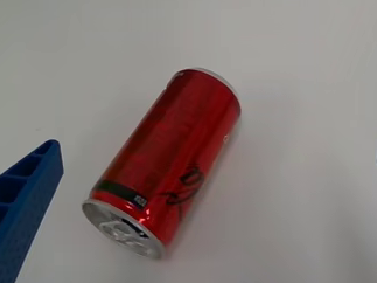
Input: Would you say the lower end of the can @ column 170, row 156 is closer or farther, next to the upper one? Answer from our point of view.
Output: Closer.
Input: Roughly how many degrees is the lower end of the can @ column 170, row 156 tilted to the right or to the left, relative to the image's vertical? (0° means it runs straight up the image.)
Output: 31° left.
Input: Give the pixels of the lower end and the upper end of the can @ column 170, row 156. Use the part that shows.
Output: column 117, row 243 and column 218, row 77
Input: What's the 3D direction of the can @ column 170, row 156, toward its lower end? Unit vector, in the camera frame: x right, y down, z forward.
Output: x=-0.46, y=0.77, z=-0.45
